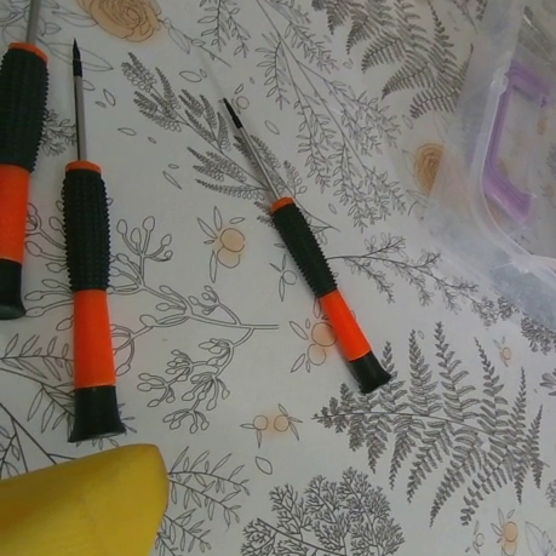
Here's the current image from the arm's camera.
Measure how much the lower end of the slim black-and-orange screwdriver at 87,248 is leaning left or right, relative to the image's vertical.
right by 3 degrees
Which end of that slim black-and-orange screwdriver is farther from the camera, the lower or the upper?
the upper end
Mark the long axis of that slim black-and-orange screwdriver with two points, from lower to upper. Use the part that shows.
97,438 and 76,43
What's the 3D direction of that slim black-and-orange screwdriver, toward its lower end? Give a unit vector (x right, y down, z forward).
x=0.13, y=0.96, z=-0.27
